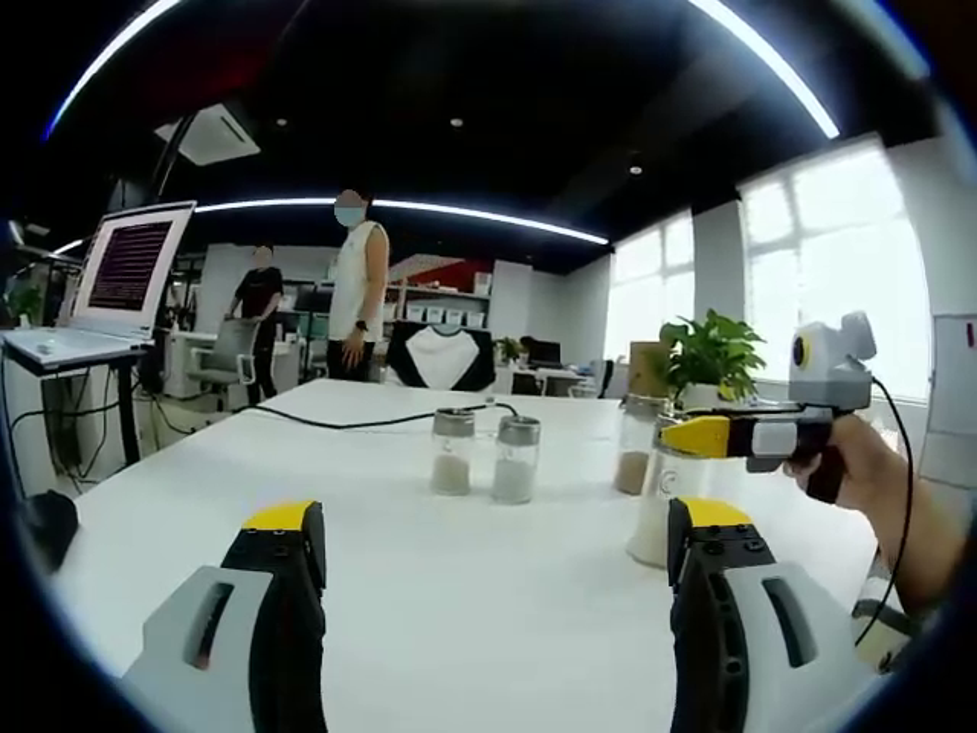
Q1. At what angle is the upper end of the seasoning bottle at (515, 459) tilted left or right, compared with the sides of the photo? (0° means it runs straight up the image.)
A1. right by 5°

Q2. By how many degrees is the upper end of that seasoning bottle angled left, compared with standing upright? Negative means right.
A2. 2

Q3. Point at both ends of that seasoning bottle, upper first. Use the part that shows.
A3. (519, 415) and (512, 503)

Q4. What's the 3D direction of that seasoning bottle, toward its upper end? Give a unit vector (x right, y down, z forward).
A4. x=0.07, y=-1.00, z=-0.02

